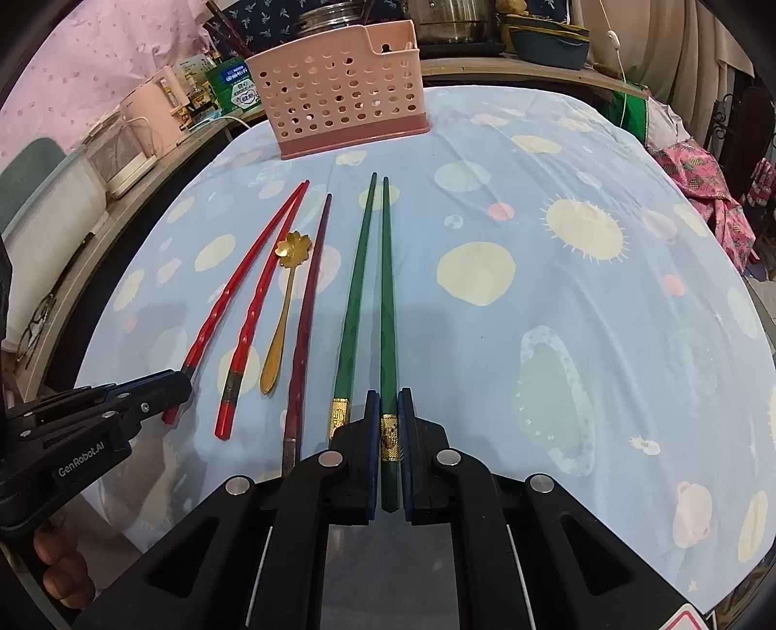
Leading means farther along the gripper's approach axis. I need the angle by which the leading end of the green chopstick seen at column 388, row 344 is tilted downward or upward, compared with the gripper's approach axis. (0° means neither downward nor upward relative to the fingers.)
38 degrees up
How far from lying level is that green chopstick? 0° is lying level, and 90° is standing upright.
5 degrees
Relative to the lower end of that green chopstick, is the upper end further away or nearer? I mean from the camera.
further away
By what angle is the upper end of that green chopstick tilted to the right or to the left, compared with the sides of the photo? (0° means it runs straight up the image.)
1 degree left
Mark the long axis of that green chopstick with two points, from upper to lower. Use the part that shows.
column 385, row 177 and column 391, row 512
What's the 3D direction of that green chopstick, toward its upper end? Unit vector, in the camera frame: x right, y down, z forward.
(-0.01, -0.77, 0.63)
